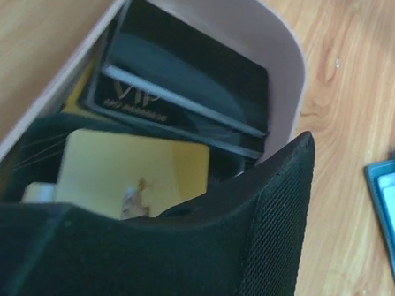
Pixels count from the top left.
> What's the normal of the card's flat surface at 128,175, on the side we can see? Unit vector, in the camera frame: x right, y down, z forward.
[0.42, -0.19, -0.89]
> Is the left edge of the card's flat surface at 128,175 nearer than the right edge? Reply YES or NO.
YES
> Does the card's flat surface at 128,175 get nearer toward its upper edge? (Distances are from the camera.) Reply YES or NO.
NO
